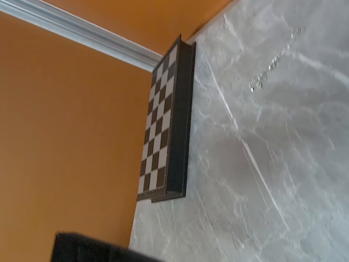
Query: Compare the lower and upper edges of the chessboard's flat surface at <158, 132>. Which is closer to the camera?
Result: the lower edge
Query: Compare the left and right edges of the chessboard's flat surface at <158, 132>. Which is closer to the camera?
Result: the right edge
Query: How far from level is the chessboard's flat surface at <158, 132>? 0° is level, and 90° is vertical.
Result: 0°
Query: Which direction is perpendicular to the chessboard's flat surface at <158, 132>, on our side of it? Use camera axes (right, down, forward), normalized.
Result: [-0.89, -0.24, -0.40]
